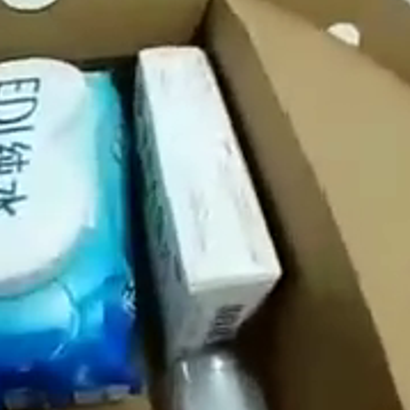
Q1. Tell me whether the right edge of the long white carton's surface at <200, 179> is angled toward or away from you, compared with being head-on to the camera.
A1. Away

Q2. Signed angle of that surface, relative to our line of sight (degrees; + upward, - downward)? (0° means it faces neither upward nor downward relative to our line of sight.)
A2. 44

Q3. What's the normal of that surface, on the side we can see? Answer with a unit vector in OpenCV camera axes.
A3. (0.15, -0.64, -0.75)

